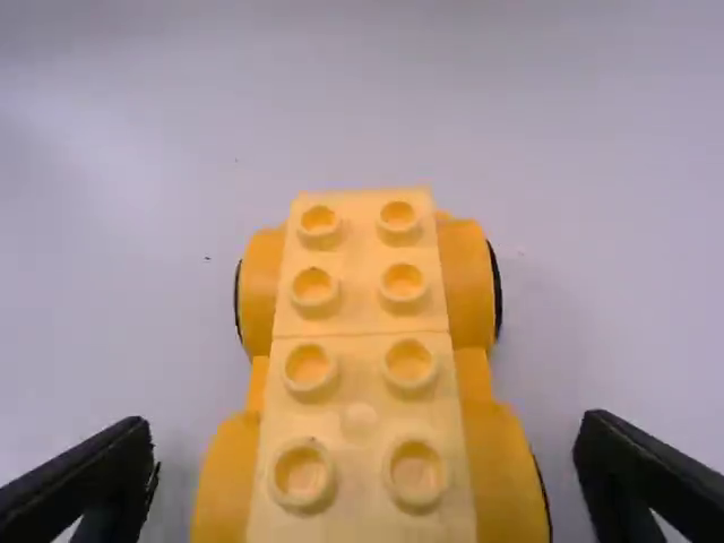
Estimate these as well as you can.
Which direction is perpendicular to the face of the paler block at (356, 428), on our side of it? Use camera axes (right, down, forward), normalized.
(-0.08, -0.60, -0.79)
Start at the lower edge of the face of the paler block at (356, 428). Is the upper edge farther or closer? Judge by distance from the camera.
Farther.
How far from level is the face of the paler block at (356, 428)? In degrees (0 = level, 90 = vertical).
1 degree.
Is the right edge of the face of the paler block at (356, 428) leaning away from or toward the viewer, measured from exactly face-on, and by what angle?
6 degrees toward the viewer.
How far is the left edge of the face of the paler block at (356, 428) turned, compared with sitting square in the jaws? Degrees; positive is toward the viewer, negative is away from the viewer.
-4
